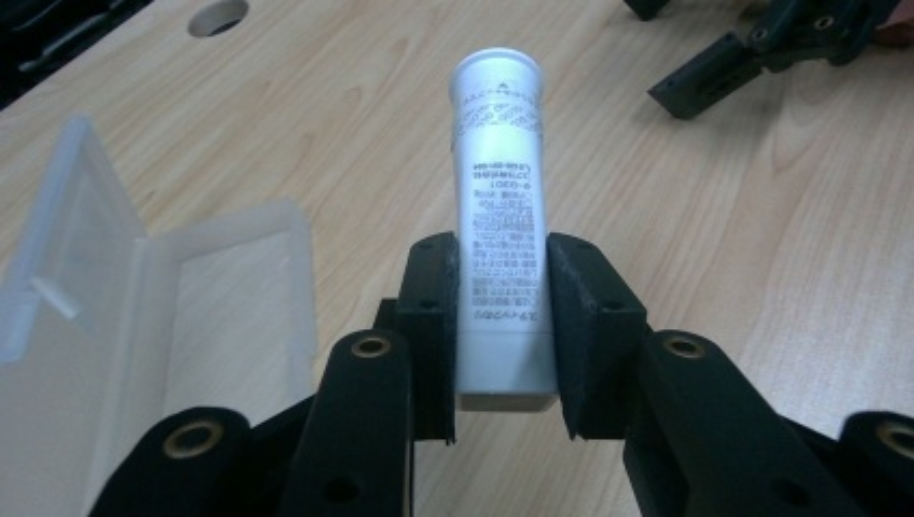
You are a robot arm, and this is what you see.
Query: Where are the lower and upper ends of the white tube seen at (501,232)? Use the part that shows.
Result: (506,410) and (495,48)
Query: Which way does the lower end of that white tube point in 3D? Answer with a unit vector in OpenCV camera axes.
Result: (-0.01, 0.93, -0.37)
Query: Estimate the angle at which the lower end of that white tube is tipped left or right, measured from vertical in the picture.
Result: 2° right
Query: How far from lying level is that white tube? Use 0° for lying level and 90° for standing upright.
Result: 10°
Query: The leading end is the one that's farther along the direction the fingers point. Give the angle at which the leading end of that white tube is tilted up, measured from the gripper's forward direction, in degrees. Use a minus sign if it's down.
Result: 51
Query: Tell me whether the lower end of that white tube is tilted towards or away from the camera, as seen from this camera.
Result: Towards the camera
